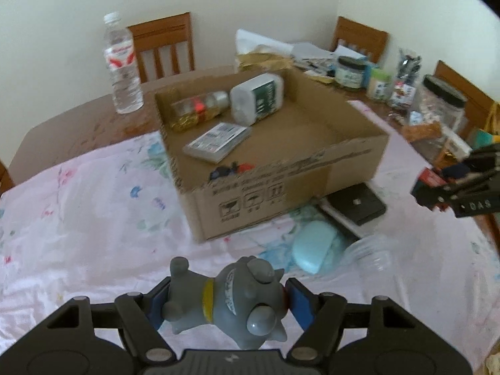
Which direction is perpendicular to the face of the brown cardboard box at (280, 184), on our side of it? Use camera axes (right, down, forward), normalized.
(0.42, 0.65, -0.63)

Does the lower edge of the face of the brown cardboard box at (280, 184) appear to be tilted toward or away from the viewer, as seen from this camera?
Away from the viewer.

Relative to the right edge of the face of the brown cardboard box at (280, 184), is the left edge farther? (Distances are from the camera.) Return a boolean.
False

